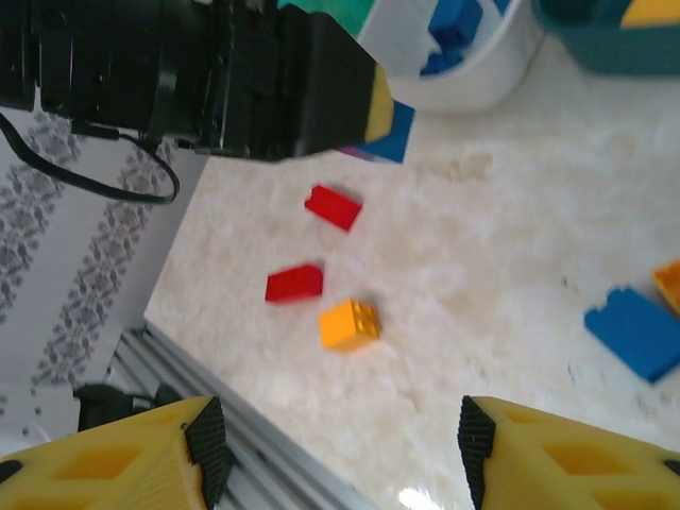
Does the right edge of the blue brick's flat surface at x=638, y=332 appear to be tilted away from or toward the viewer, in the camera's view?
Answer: Toward.
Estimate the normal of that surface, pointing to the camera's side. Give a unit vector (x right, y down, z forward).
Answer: x=-0.67, y=-0.31, z=-0.67
